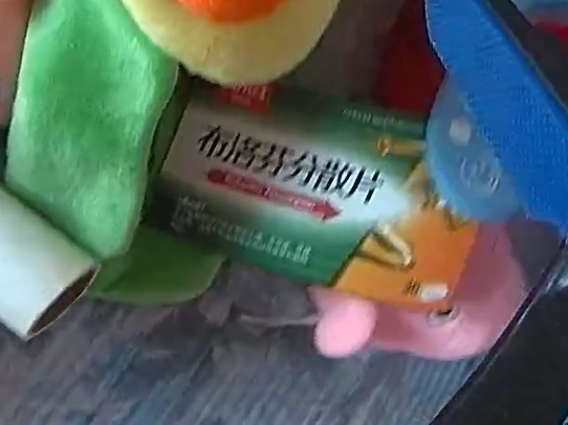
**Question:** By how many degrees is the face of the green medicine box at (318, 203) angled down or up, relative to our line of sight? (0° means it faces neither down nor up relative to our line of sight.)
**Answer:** 4° down.

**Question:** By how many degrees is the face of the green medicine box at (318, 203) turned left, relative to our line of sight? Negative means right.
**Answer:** 5

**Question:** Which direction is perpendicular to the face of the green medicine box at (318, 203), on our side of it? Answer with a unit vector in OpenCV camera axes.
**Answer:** [-0.14, 0.08, -0.99]

